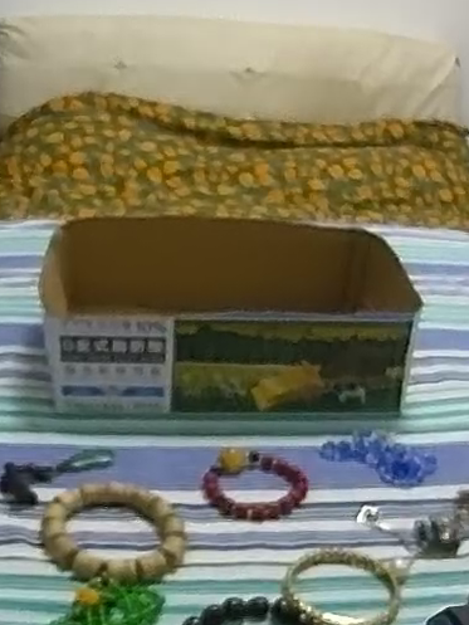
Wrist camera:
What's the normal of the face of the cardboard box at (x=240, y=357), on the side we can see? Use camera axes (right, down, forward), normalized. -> x=0.13, y=0.40, z=-0.90
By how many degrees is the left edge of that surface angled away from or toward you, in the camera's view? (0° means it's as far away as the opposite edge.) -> 9° toward
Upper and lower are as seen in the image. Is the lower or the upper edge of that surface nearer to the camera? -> upper
